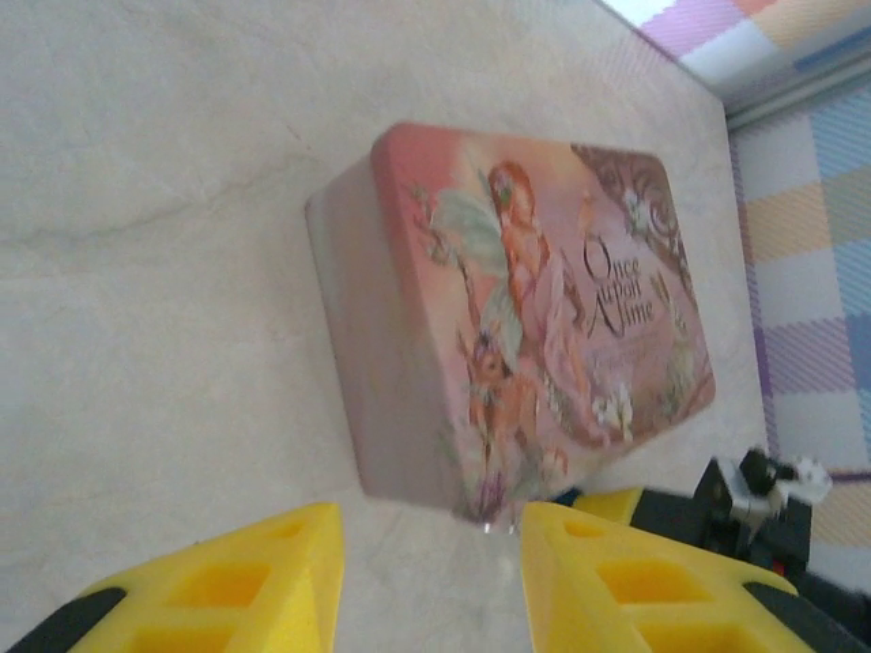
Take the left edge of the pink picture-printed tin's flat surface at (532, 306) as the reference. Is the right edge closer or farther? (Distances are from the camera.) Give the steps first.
Normal (right, down, forward): x=0.63, y=-0.16, z=-0.76
Result: farther
